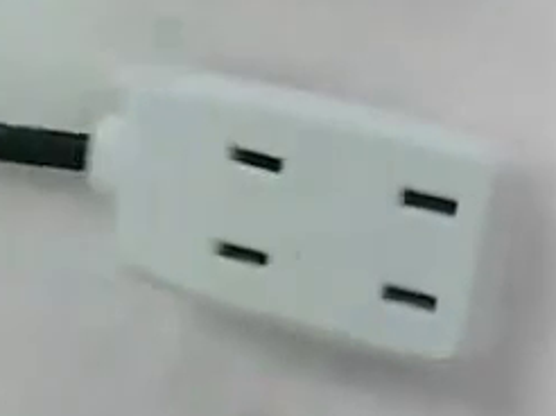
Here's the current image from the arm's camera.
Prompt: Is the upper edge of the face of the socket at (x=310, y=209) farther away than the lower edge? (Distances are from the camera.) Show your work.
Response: Normal (right, down, forward): (-0.24, 0.22, -0.95)
Result: No

